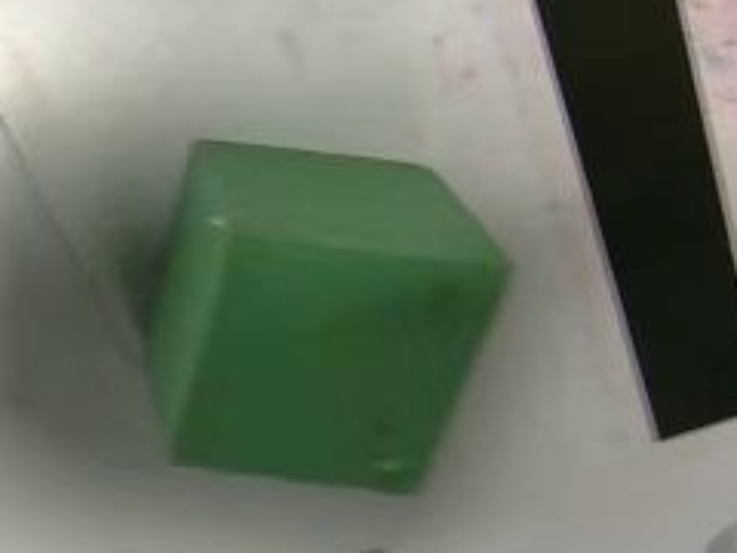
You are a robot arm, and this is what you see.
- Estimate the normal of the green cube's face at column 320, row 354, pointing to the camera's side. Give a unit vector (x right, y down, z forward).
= x=0.25, y=0.42, z=-0.87
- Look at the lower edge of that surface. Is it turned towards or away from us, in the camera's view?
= Away from us.
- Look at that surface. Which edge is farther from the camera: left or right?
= The right edge.
